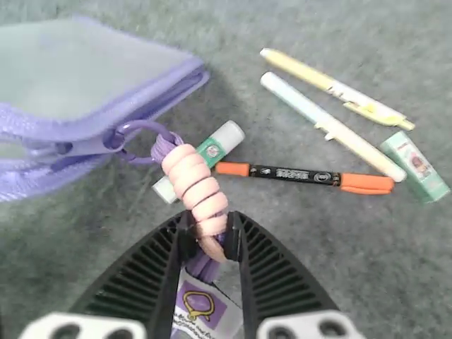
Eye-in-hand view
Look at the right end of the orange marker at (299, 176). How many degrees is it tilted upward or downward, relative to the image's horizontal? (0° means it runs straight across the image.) Down by 7°
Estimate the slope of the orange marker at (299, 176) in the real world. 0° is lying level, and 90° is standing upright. 1°
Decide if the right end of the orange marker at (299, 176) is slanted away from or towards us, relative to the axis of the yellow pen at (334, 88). Away
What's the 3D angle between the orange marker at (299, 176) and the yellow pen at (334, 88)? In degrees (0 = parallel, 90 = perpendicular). 28°
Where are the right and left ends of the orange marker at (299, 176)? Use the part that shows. (393, 187) and (215, 165)
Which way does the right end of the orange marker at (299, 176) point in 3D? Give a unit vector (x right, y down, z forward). (0.99, 0.12, -0.05)
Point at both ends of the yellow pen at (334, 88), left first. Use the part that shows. (262, 48) and (411, 130)
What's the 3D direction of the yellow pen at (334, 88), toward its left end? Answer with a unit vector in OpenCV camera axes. (-0.81, -0.54, 0.23)
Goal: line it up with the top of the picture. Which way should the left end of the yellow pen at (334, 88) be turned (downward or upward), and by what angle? Turn it down by 29°
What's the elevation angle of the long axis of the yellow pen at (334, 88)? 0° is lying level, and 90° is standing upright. 4°
